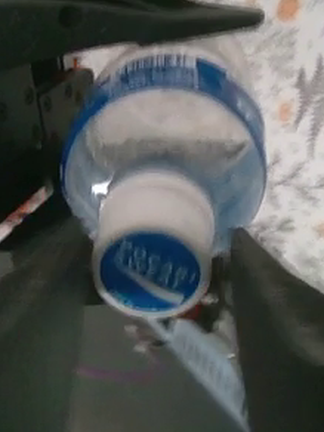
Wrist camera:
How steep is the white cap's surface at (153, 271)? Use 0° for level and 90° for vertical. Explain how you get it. Normal (right, down, forward): x=-0.18, y=0.44, z=-0.88
Up: x=-0.82, y=0.05, z=-0.58
Result: 47 degrees
